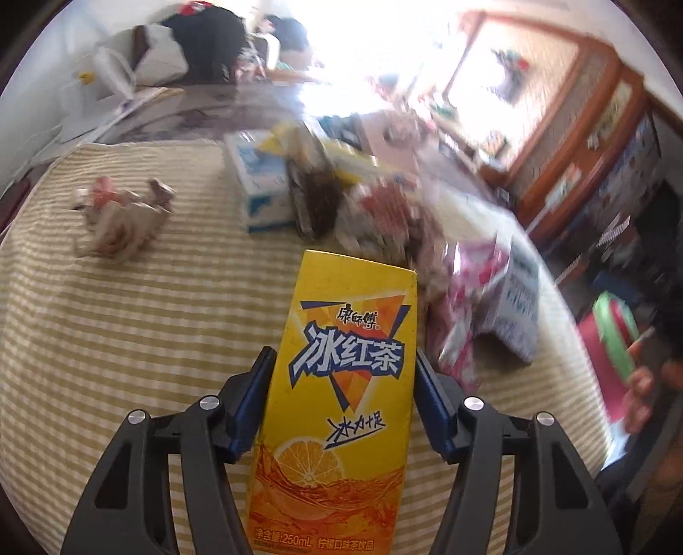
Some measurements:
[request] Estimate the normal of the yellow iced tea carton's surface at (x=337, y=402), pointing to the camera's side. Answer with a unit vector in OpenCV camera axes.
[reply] [0.14, -0.51, -0.85]
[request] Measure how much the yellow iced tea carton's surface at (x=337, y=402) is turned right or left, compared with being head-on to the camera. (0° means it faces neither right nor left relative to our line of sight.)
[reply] 7° right
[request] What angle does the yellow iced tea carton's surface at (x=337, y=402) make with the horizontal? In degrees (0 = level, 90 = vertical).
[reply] 11°
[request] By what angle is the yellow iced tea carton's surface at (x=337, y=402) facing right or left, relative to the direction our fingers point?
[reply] 10° right
